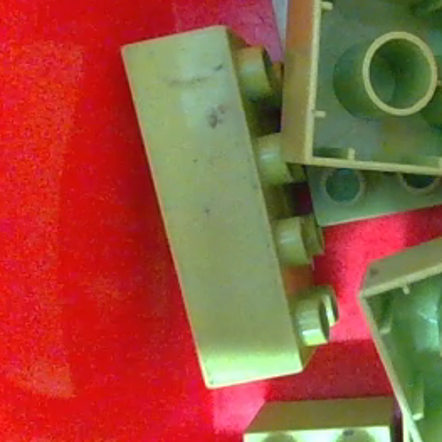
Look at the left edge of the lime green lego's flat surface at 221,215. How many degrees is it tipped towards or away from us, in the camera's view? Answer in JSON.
{"direction": "away", "degrees": 18}
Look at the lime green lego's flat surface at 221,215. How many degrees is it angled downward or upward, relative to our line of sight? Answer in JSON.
{"direction": "down", "degrees": 4}
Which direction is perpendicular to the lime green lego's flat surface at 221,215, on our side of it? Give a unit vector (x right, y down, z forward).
x=-0.30, y=0.07, z=-0.95
